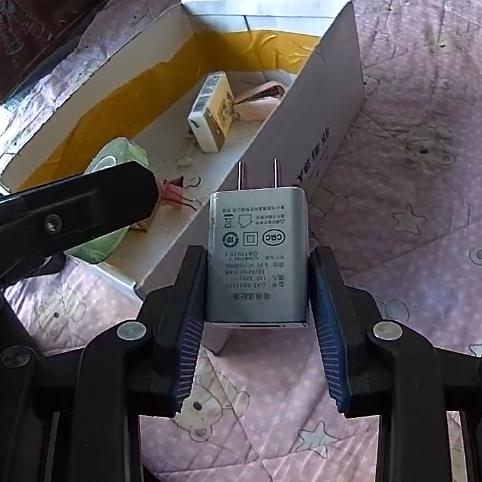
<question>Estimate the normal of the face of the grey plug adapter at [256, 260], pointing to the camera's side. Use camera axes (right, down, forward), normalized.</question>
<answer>x=-0.26, y=-0.24, z=-0.93</answer>
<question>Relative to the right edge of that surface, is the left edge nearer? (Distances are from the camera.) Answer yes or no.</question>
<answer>No.</answer>
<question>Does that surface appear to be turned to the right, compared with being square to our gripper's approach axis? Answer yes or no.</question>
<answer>No.</answer>
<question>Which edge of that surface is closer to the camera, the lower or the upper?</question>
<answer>Lower.</answer>
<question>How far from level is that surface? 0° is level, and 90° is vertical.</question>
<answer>16°.</answer>
